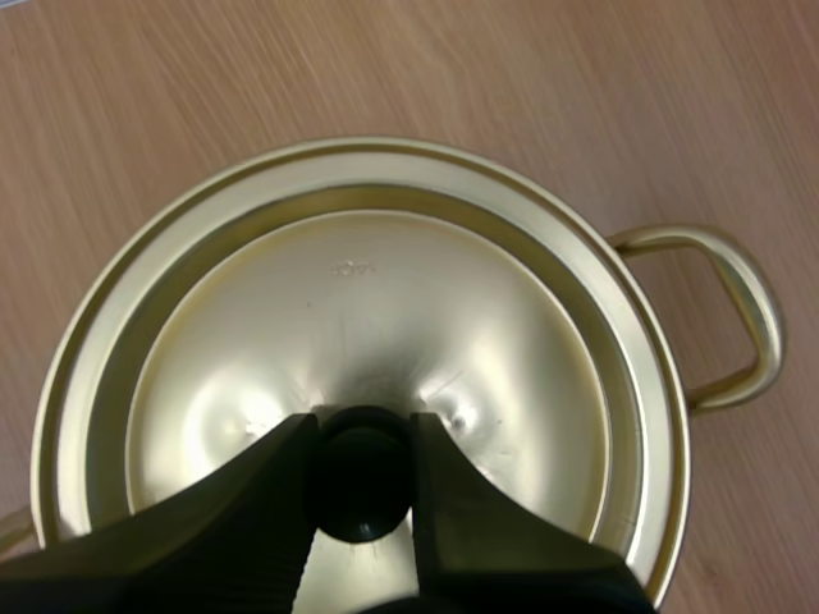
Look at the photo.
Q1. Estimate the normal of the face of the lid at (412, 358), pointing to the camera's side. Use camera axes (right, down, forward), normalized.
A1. (0.03, -0.04, -1.00)

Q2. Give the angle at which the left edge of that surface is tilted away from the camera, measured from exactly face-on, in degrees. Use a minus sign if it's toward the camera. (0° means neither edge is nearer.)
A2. -2

